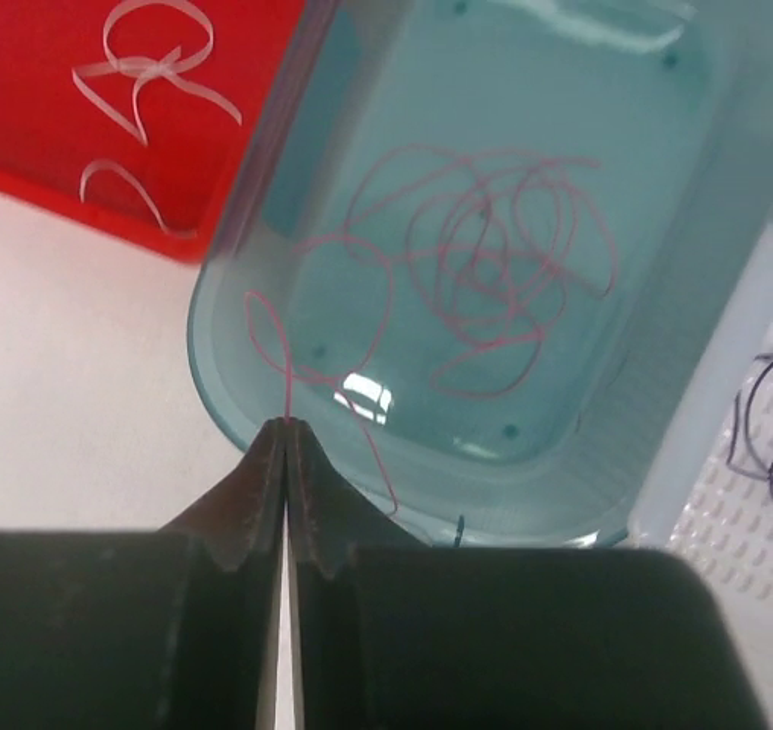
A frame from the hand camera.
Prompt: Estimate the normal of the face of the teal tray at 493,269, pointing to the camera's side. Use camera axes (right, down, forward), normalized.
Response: [-0.07, -0.05, -1.00]

